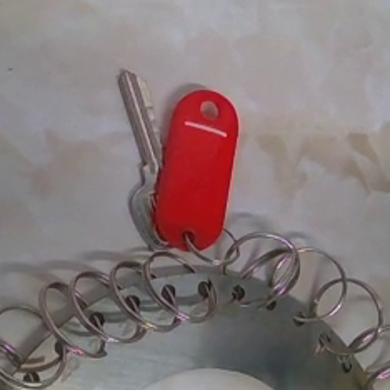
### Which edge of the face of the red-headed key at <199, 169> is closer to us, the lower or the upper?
lower

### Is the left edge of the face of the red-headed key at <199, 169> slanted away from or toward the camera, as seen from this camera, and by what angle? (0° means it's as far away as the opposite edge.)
26° toward

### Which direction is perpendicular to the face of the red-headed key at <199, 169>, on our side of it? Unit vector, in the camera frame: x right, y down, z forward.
x=0.43, y=-0.17, z=-0.89

